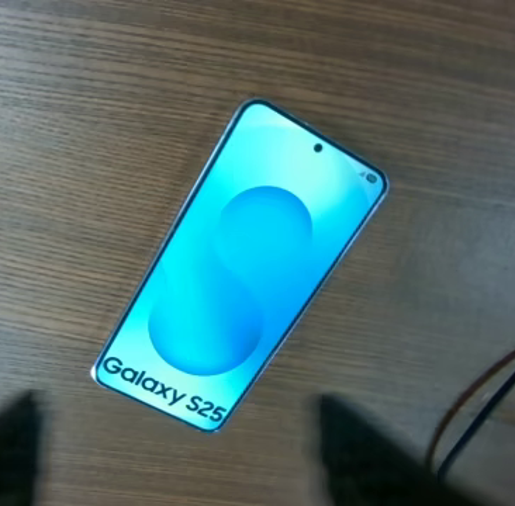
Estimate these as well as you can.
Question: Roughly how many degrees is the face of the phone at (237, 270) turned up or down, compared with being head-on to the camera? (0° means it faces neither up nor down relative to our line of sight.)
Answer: 19° down

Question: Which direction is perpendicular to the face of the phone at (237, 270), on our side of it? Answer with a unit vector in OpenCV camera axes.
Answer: (0.14, 0.30, -0.95)

